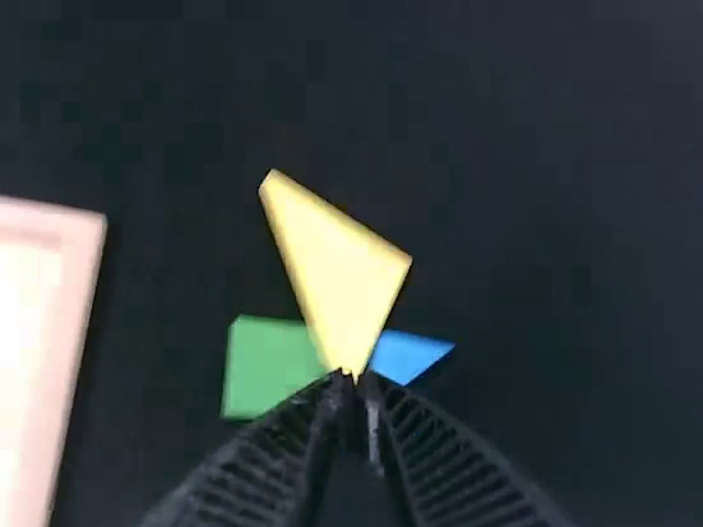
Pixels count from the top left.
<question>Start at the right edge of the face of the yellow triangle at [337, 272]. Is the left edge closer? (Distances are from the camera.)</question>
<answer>Yes</answer>
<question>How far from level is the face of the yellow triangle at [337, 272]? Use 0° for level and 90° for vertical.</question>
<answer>5°</answer>
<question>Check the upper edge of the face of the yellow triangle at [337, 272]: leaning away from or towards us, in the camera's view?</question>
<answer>Away</answer>
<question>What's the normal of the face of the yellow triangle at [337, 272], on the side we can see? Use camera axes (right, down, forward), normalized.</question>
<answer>x=0.29, y=-0.36, z=-0.89</answer>
